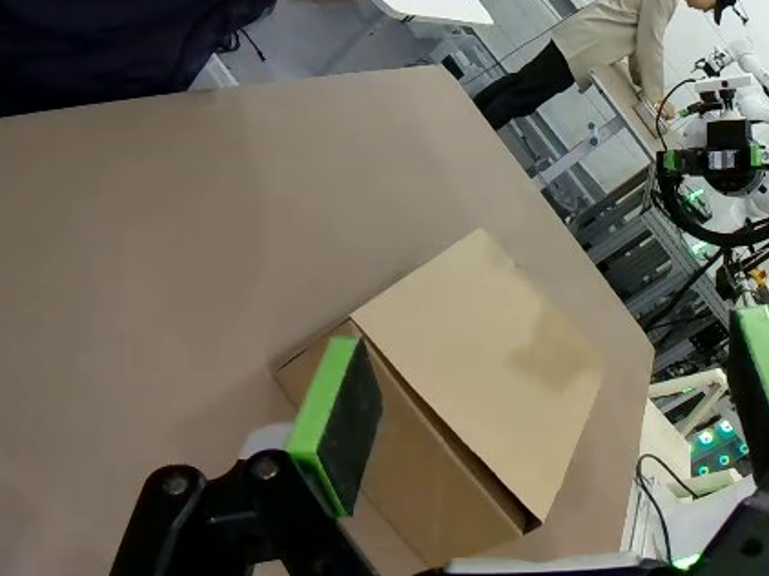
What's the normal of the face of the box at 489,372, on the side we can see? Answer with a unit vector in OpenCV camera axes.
[0.65, -0.53, -0.54]
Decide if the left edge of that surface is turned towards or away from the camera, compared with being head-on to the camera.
towards
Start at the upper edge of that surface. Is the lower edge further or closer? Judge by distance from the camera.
closer
